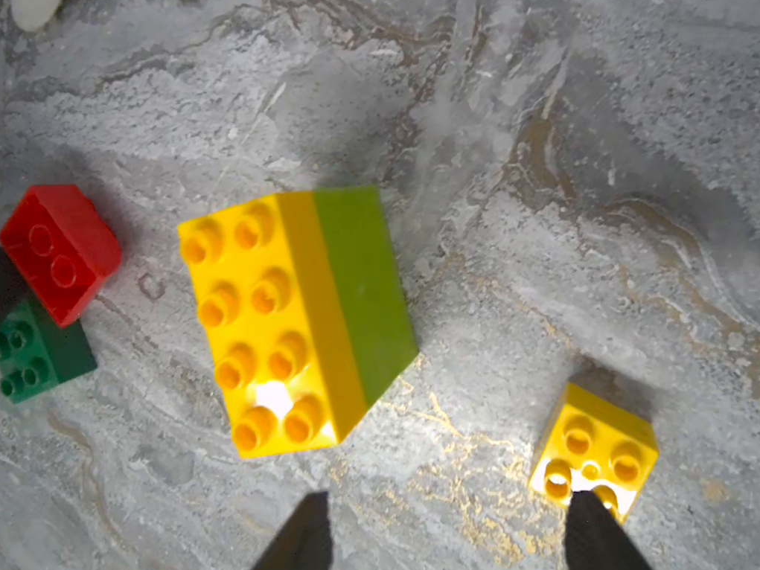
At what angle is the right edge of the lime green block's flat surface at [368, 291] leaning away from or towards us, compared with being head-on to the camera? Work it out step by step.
Normal (right, down, forward): x=0.88, y=-0.20, z=-0.43
Result: Away by 63°.

